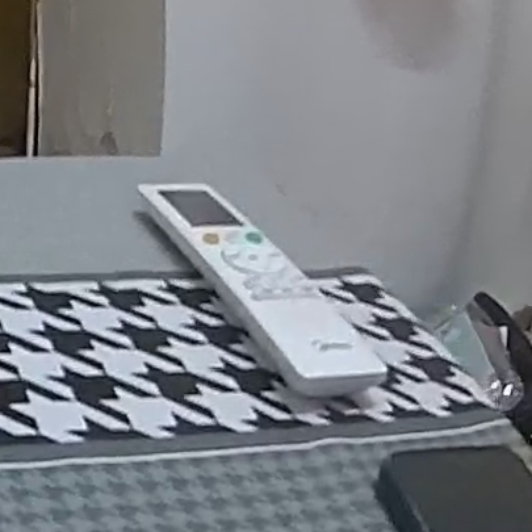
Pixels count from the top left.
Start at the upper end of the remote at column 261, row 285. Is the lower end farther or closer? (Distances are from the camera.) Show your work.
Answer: Ends: lower column 360, row 405; upper column 152, row 172
Axis, upper to lower (right, down, forward): (0.48, 0.46, -0.75)
Result: closer
